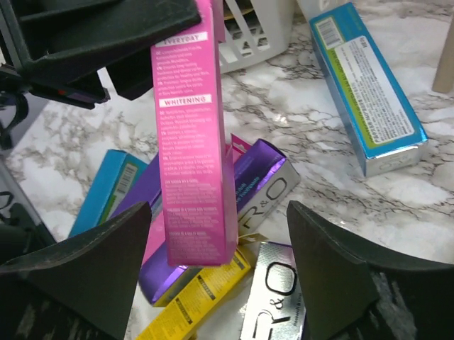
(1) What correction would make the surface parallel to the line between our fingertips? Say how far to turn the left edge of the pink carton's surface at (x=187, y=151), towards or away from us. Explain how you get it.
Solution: Normal (right, down, forward): [-0.15, 0.06, -0.99]
Line between the fingertips: [1.00, -0.01, -0.01]
Result: Turn it 8° towards us
